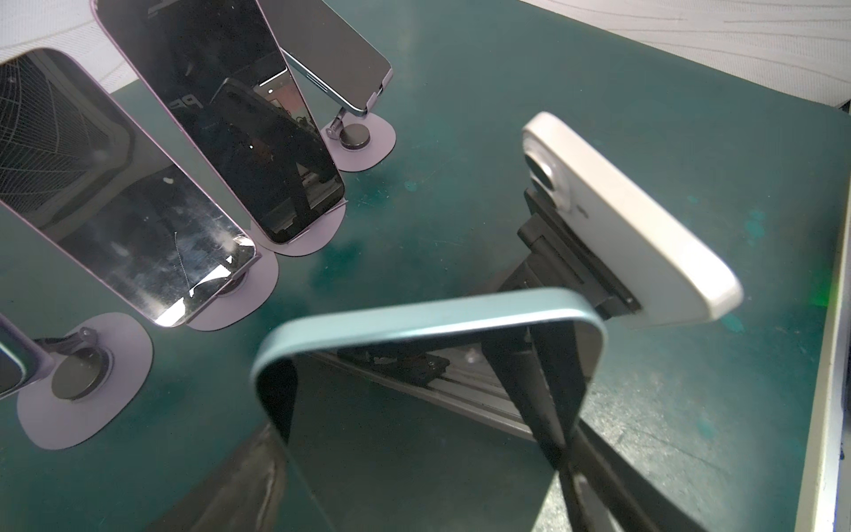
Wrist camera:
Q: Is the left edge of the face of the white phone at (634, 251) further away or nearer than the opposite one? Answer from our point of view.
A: further away
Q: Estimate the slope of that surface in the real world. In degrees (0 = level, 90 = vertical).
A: 62 deg
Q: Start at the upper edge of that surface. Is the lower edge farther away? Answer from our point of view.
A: yes
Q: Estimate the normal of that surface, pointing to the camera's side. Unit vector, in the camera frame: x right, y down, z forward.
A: x=-0.76, y=0.62, z=0.19
